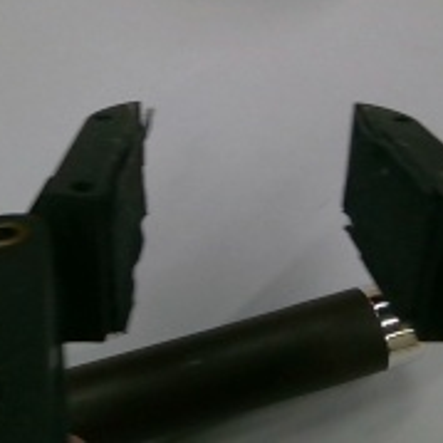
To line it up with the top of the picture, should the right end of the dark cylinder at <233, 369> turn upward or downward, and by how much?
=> Turn it downward by 16 deg
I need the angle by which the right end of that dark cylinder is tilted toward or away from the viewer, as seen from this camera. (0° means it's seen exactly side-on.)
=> Away from the viewer by 6 deg
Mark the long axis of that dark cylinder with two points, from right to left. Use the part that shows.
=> <390, 323> and <69, 415>
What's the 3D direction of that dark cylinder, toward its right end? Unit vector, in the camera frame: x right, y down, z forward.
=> [0.96, -0.24, 0.13]
